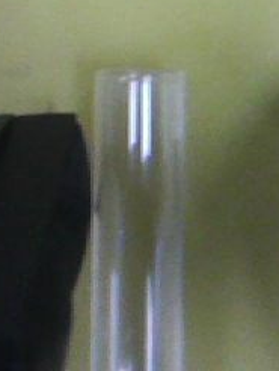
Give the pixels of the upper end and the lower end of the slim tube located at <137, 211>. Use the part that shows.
<143, 70> and <131, 370>

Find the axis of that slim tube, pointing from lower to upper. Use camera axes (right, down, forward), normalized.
[0.03, -0.99, -0.15]

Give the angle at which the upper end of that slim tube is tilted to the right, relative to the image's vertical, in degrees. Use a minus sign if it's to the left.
2

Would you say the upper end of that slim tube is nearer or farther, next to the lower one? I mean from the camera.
Nearer.

